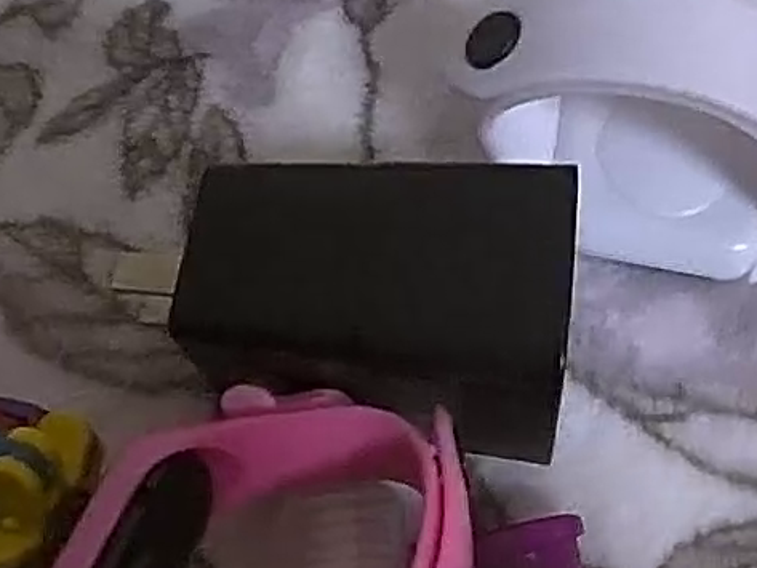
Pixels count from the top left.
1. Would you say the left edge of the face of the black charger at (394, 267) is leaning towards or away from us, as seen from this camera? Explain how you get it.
Normal (right, down, forward): (-0.17, -0.38, -0.91)
Result: Away
